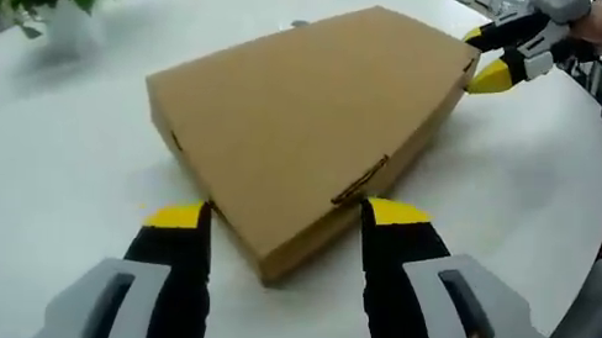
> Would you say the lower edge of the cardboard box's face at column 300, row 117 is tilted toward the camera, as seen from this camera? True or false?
true
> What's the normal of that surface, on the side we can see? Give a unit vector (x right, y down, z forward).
x=0.07, y=-0.58, z=-0.81
